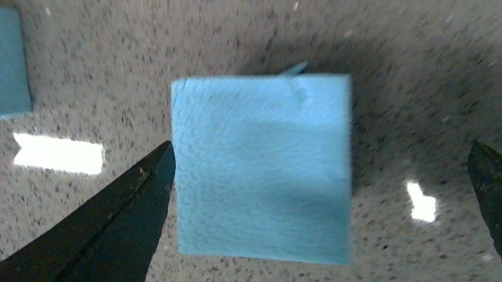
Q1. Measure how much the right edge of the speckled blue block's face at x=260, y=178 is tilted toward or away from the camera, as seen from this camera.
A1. toward the camera by 17°

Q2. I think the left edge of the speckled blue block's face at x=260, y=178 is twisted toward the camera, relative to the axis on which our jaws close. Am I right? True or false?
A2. false

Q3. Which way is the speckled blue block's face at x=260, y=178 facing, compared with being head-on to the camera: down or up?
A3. down

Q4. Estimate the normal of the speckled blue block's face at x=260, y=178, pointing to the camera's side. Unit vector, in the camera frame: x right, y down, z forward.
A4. [-0.30, 0.17, -0.94]

